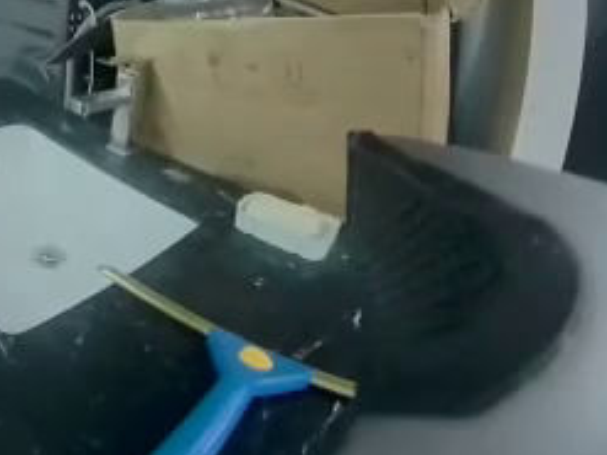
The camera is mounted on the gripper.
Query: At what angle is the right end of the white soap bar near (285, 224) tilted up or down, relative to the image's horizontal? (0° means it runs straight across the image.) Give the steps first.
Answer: Ends: right (335, 242); left (238, 205)
Result: Down by 21 deg.
